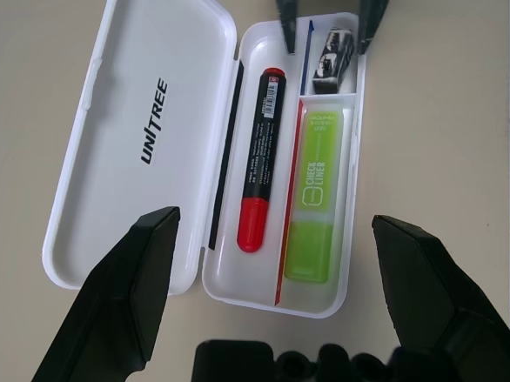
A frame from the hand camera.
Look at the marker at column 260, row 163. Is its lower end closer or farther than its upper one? Closer
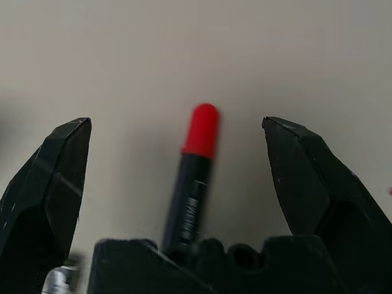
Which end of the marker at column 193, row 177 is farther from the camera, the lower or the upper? The upper end
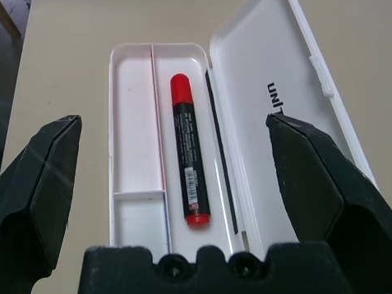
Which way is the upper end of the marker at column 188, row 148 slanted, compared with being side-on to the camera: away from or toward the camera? Away from the camera
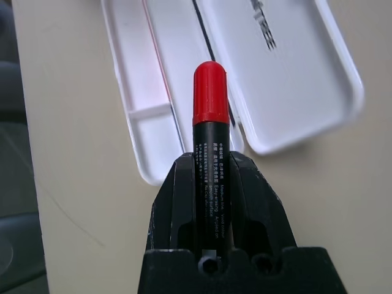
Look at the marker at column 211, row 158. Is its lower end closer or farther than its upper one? Closer
